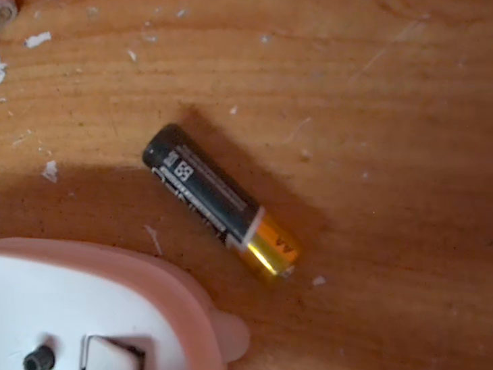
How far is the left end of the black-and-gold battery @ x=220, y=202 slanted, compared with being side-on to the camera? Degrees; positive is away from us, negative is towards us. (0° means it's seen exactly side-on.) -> 8
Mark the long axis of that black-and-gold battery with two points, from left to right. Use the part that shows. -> x=154, y=136 and x=291, y=272
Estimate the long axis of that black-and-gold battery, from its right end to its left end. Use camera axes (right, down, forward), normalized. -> (-0.72, -0.68, 0.13)
